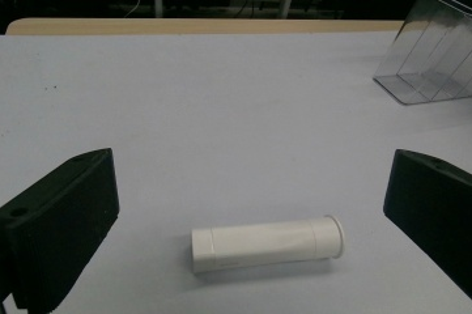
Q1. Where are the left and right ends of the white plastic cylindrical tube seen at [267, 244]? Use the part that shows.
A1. [193, 250] and [344, 238]

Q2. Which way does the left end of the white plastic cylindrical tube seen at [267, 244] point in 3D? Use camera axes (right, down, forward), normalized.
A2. [-0.98, 0.02, -0.19]

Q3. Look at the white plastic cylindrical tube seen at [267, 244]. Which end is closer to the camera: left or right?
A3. left

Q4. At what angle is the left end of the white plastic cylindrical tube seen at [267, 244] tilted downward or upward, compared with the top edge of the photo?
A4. down by 4°

